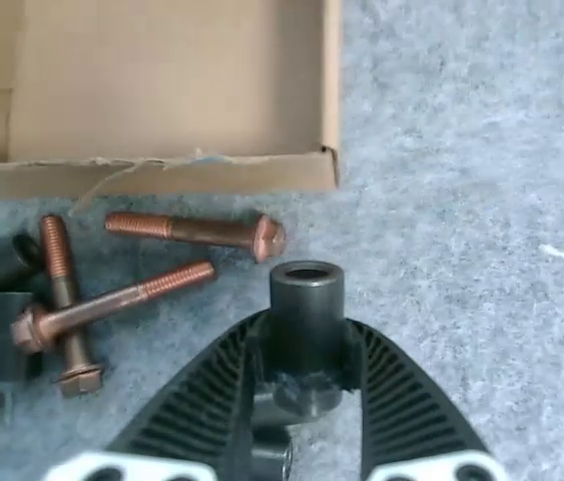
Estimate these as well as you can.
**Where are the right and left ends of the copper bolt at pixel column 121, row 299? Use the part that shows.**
column 212, row 266 and column 13, row 339

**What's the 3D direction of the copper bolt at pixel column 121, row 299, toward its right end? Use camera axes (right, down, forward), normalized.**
[0.94, -0.35, 0.06]

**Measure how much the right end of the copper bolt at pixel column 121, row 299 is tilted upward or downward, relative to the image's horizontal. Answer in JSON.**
{"direction": "up", "degrees": 20}

